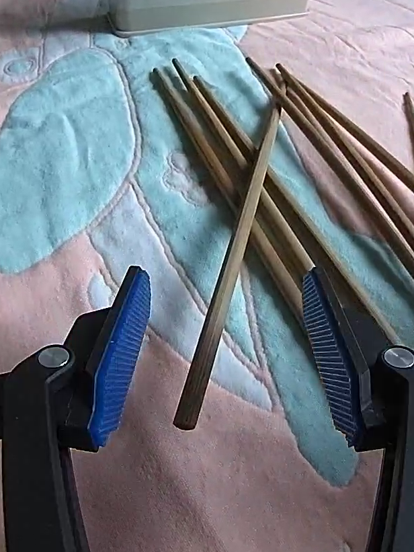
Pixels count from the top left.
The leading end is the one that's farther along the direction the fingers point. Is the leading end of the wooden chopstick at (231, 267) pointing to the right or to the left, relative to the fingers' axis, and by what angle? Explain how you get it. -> Ends: upper (278, 104); lower (180, 428)
Axis, lower to upper (right, down, forward): x=0.27, y=-0.78, z=0.57
Fingers: x=0.03, y=-0.49, z=0.87
Result: right by 15 degrees
